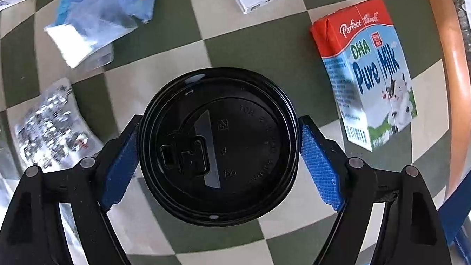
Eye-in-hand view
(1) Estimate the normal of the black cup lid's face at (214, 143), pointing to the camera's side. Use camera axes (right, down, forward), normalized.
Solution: x=0.10, y=0.17, z=-0.98
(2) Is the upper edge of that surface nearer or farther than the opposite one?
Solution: Nearer.
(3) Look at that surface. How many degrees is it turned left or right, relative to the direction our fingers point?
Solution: Right by 2°.
